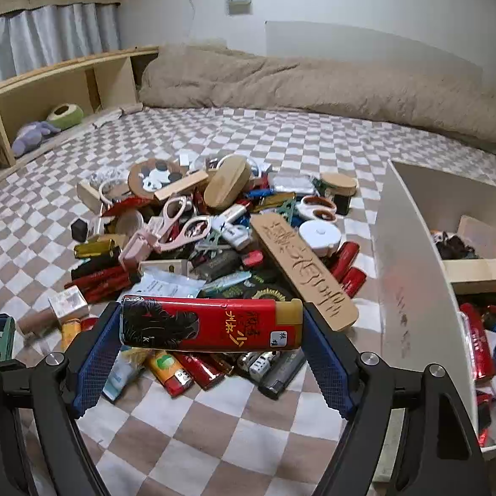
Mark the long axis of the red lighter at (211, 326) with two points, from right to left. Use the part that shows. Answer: (302, 325) and (120, 319)
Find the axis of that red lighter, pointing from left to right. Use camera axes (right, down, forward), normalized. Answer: x=0.99, y=0.03, z=0.16
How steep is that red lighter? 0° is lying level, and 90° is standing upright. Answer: 7 degrees.
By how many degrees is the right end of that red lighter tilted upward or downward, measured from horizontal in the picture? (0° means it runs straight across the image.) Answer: Downward by 2 degrees.
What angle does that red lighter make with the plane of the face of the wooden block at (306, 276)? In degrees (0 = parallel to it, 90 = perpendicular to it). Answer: 4 degrees.
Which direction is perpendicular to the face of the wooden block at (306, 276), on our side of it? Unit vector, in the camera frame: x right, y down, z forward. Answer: x=0.06, y=-0.73, z=-0.68
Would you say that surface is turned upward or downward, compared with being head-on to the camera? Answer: Upward.
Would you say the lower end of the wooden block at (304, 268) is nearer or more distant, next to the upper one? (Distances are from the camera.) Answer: Nearer.
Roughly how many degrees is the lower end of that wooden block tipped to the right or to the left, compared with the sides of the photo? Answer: To the right by 38 degrees.
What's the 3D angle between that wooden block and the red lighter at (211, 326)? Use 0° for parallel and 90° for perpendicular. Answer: 70 degrees.
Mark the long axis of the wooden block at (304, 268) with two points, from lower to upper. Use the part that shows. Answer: (348, 327) and (256, 211)
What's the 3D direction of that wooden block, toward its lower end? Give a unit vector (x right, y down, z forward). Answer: x=0.43, y=0.64, z=-0.64
